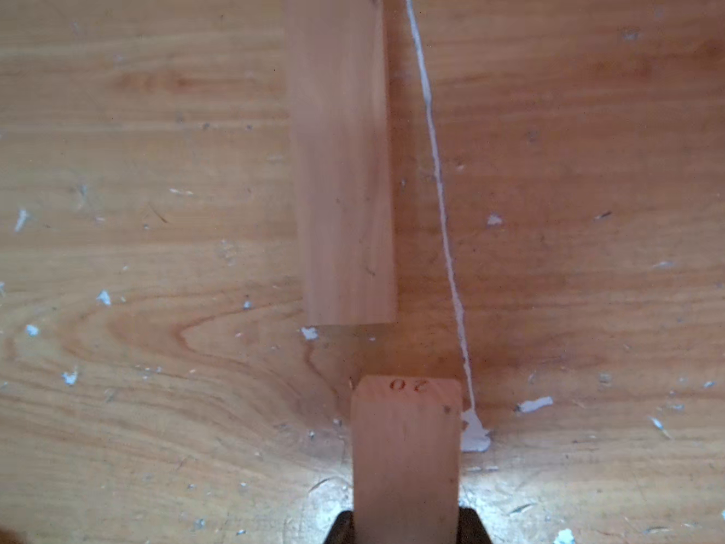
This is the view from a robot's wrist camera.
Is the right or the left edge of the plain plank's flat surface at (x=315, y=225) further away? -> left
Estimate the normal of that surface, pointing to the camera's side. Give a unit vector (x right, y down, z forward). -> x=-0.18, y=-0.01, z=-0.98
